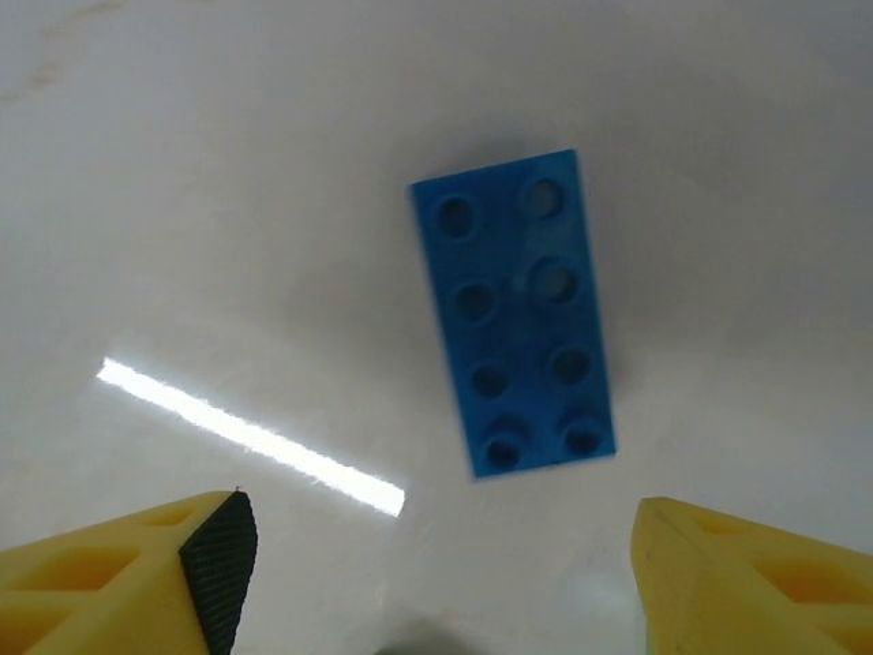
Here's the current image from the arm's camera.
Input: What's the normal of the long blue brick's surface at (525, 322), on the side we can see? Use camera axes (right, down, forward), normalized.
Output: x=-0.08, y=0.27, z=-0.96
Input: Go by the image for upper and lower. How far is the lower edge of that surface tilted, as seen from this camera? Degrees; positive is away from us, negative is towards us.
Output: 15
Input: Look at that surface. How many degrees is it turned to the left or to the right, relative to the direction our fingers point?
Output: To the left by 4 degrees
